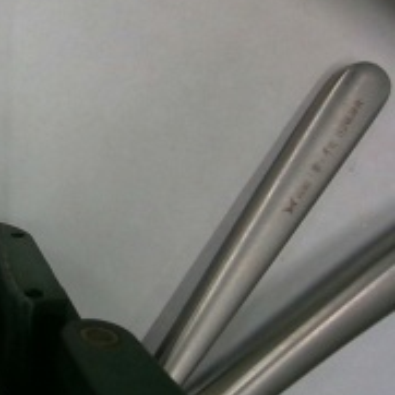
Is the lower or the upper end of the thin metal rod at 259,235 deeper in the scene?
Upper
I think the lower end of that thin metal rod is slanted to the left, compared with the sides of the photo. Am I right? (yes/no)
Yes
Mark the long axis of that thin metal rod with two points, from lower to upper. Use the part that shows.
168,375 and 371,65
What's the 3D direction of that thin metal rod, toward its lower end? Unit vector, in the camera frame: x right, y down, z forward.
[-0.47, 0.85, -0.24]
